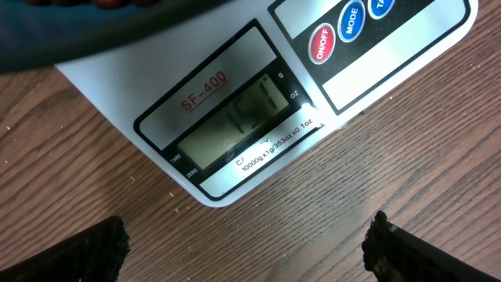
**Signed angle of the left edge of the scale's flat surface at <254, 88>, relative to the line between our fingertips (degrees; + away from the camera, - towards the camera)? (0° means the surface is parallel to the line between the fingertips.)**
-6

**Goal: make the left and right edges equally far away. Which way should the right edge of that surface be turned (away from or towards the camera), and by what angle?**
Turn it 7° towards the camera.

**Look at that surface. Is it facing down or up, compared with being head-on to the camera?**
Down.

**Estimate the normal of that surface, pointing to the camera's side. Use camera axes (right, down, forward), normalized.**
(0.10, 0.40, -0.91)

